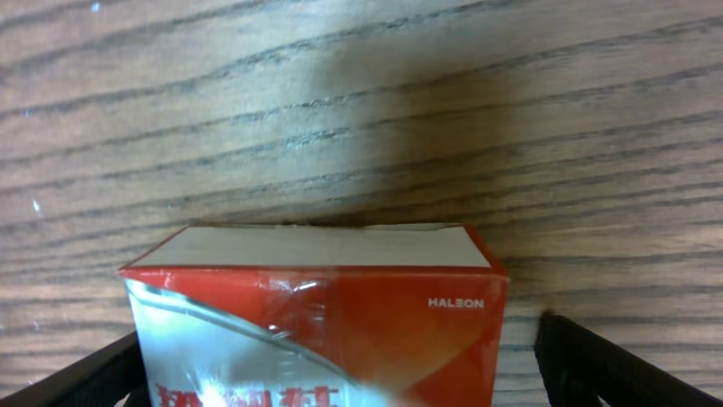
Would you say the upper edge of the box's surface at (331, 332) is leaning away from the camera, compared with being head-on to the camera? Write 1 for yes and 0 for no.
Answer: 0
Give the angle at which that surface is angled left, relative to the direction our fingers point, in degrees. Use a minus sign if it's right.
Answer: 2
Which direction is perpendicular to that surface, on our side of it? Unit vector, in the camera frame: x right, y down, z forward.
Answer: [-0.04, 0.23, -0.97]
